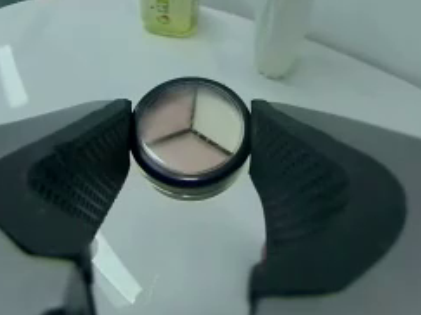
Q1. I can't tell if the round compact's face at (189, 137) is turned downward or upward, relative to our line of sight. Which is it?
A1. Up.

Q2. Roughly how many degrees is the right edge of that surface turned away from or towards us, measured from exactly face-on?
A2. Away by 2°.

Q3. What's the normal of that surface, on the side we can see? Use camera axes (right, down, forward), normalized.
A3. [0.10, -0.16, -0.98]

